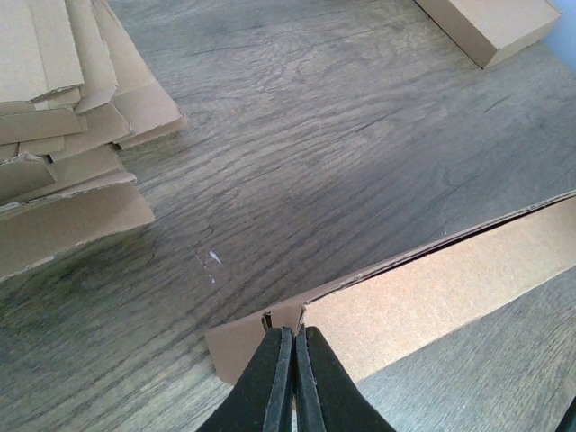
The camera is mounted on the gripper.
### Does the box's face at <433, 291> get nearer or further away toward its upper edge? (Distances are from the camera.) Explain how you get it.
Normal (right, down, forward): x=0.34, y=-0.30, z=-0.89
Result: Further away

